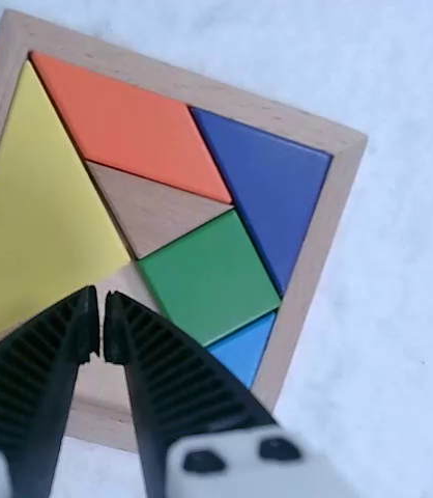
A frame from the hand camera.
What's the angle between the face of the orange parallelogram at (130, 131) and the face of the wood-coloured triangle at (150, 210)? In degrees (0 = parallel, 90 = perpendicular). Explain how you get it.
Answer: Normal (right, down, forward): x=0.24, y=0.03, z=-0.97
Other normal: x=0.24, y=0.02, z=-0.97
Result: 1 degree
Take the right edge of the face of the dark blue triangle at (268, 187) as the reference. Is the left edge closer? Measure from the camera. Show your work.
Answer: Normal (right, down, forward): x=0.27, y=0.02, z=-0.96
Result: Yes
